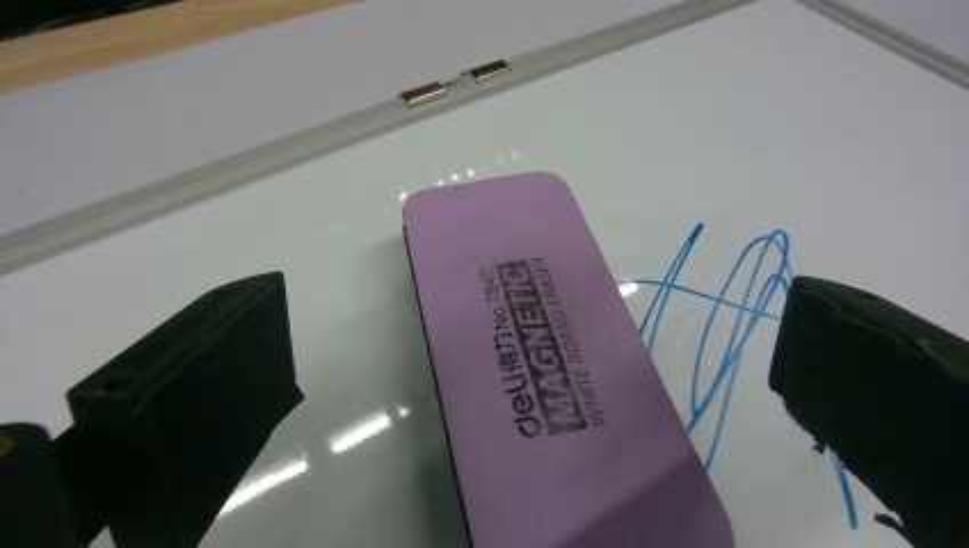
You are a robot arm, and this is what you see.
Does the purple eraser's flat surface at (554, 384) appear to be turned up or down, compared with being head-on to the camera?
up

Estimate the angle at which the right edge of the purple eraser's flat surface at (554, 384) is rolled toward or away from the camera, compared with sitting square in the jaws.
1 degree away from the camera

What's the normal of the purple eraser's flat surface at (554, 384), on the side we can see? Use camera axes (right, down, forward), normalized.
[0.02, -0.59, -0.81]

